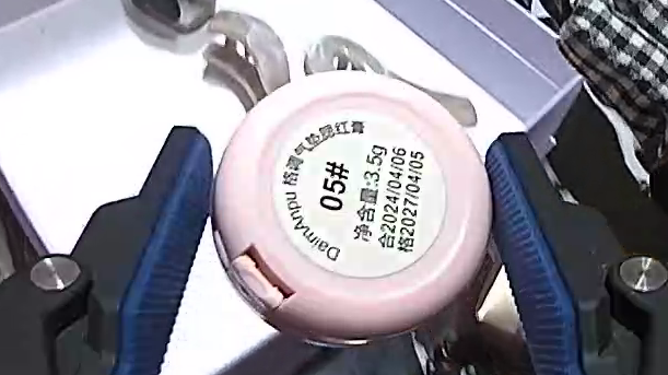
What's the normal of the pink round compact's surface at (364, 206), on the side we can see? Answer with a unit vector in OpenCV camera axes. [0.17, -0.30, -0.94]
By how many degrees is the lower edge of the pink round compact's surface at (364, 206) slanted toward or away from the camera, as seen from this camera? Toward by 16°.
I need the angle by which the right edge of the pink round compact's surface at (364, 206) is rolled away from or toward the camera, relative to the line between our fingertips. Away by 9°.
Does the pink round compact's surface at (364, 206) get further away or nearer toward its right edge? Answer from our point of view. Further away.
